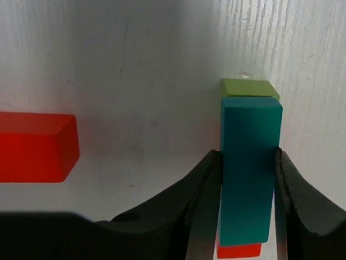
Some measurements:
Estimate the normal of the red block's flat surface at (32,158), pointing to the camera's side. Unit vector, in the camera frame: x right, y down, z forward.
x=-0.04, y=0.38, z=-0.92
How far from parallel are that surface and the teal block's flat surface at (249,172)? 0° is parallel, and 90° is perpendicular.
1°
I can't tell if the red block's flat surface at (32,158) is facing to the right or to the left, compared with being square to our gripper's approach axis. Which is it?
To the right
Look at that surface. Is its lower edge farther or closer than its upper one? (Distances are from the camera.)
Farther
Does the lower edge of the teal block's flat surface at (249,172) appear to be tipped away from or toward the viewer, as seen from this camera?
Away from the viewer
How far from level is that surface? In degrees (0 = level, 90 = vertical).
2°
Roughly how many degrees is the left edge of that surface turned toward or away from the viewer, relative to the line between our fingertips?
Toward the viewer by 13°
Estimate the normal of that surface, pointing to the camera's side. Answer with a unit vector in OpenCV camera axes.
x=-0.03, y=0.40, z=-0.92
